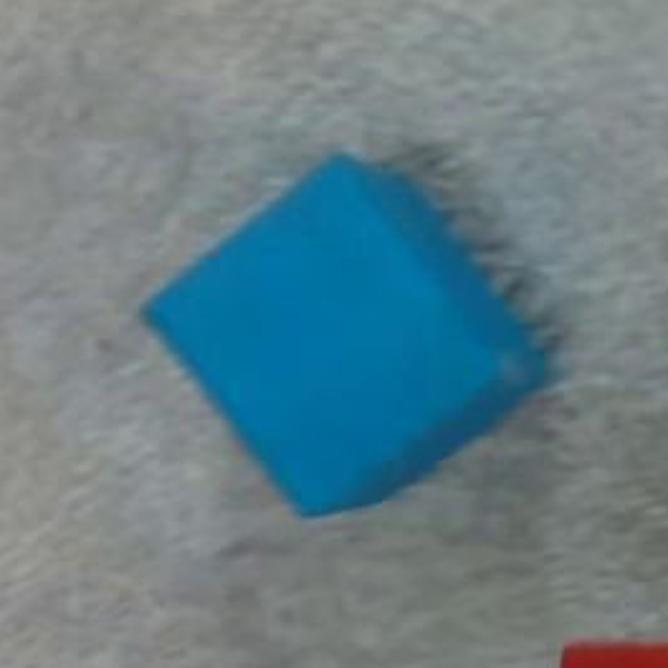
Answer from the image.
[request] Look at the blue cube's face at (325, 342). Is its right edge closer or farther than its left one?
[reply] Closer.
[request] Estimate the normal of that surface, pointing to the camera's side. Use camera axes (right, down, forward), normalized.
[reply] x=-0.27, y=-0.02, z=-0.96
